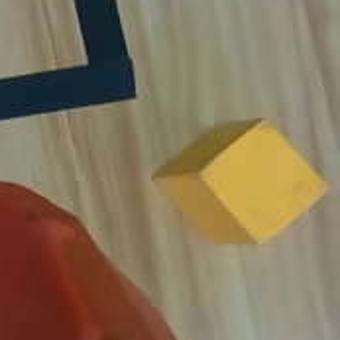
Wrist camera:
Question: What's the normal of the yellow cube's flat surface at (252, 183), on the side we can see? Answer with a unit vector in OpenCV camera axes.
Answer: x=0.47, y=-0.07, z=-0.88

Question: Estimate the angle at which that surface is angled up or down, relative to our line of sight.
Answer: up by 4 degrees

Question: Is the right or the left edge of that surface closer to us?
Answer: the left edge

